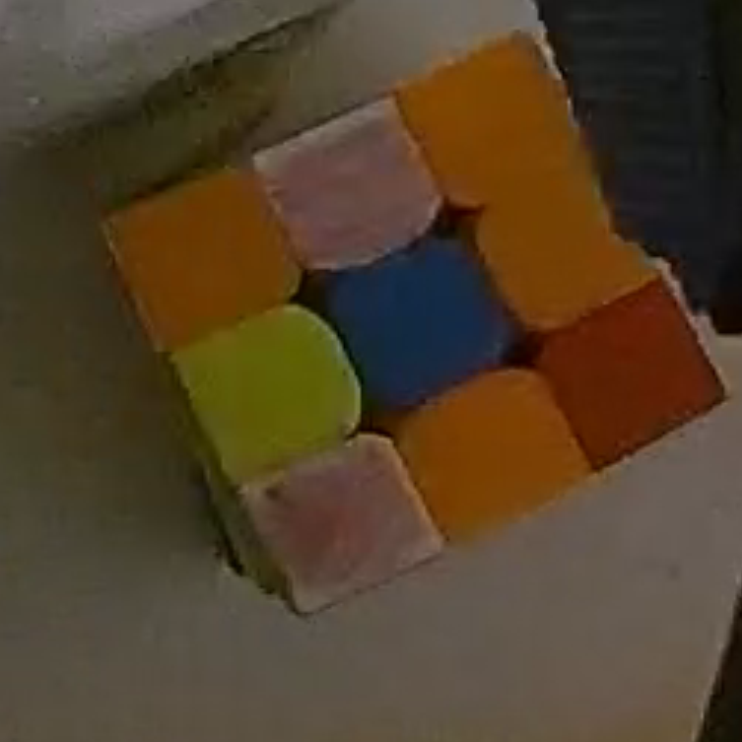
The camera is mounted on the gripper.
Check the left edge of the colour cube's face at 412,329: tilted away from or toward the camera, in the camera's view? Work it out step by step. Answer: Normal (right, down, forward): [0.14, -0.03, -0.99]
Result: Toward the camera
